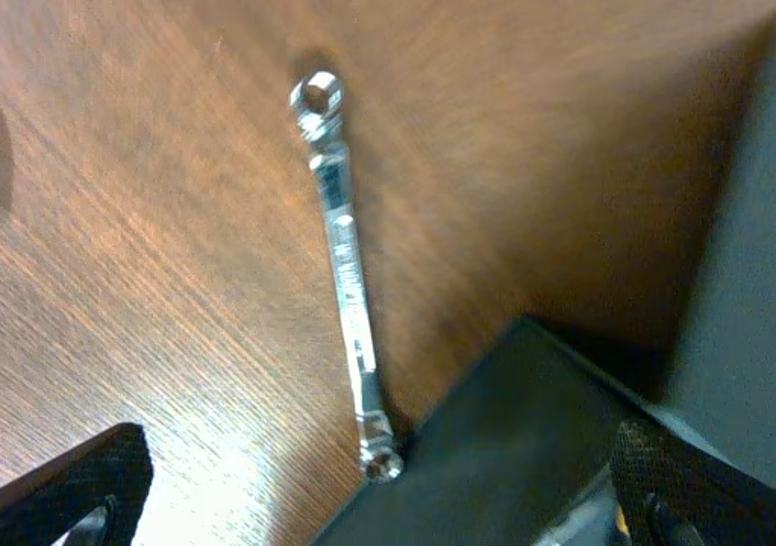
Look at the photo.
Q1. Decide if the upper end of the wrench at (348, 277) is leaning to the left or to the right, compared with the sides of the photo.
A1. Left.

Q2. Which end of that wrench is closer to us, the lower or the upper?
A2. Upper.

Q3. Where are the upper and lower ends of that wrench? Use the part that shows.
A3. (315, 72) and (381, 482)

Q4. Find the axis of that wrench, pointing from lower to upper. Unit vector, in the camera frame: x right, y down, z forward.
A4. x=-0.13, y=-0.93, z=-0.33

